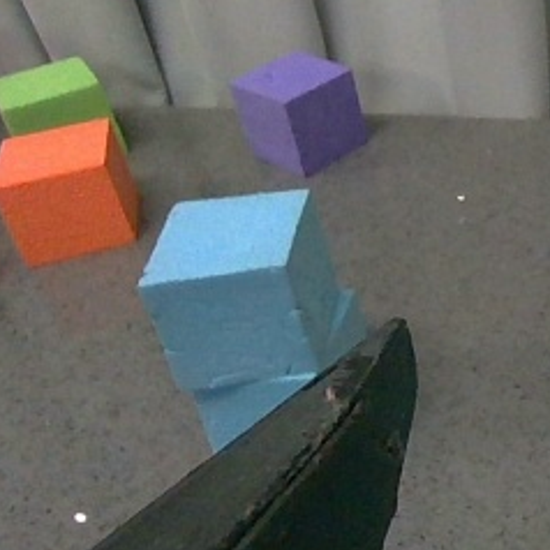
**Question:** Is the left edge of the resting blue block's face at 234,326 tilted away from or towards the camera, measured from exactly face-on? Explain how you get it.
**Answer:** Normal (right, down, forward): (-0.22, 0.60, -0.77)
Result: away

